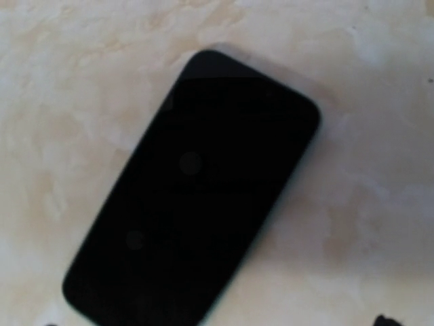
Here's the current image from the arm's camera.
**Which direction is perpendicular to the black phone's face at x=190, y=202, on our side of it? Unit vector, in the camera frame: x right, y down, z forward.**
[-0.15, -0.13, -0.98]

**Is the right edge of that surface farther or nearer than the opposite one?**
nearer

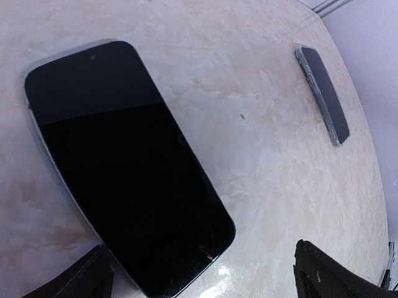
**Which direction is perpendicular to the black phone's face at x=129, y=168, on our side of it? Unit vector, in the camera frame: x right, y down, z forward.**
[0.53, -0.21, -0.82]

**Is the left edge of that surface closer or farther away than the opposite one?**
closer

